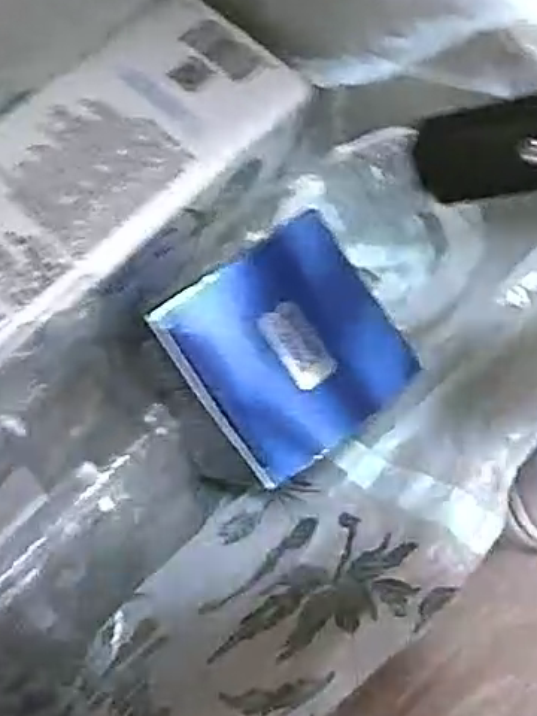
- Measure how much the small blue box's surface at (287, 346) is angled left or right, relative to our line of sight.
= right by 21°
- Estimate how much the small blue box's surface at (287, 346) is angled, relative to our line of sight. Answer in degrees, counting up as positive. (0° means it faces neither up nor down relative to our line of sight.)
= 5
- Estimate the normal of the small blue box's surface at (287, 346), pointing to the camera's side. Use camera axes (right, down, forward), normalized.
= x=0.33, y=-0.08, z=-0.94
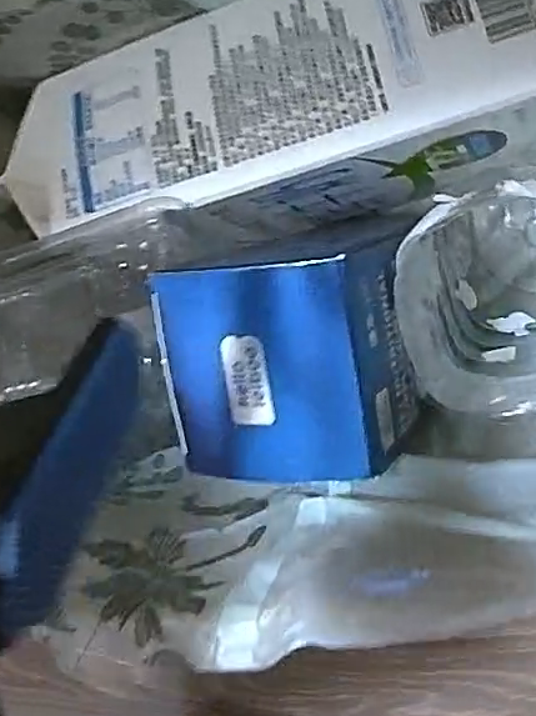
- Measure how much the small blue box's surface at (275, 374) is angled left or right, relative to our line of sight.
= left by 26°
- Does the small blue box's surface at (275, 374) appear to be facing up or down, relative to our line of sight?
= down
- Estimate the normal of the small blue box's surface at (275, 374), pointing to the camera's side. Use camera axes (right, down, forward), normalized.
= x=-0.43, y=0.26, z=-0.87
